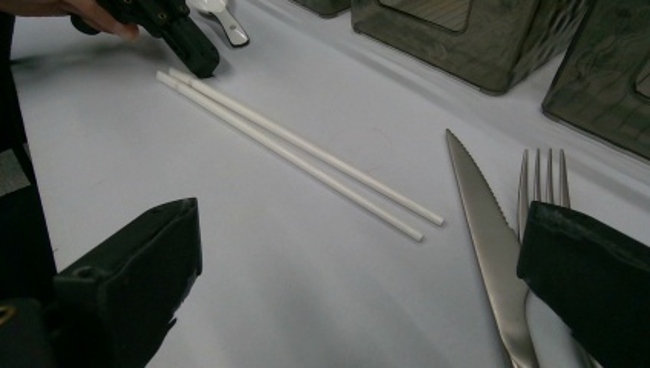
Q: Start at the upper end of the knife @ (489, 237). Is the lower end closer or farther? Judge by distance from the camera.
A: closer
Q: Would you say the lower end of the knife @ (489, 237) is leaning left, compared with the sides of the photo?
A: no
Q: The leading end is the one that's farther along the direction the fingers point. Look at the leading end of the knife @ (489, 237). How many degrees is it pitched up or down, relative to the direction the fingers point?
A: 35 degrees up
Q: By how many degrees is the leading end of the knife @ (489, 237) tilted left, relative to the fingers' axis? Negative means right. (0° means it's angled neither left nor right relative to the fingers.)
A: -2
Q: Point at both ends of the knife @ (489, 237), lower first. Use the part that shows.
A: (529, 367) and (454, 128)
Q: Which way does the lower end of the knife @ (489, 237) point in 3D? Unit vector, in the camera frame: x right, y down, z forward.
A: [-0.02, 0.79, -0.62]
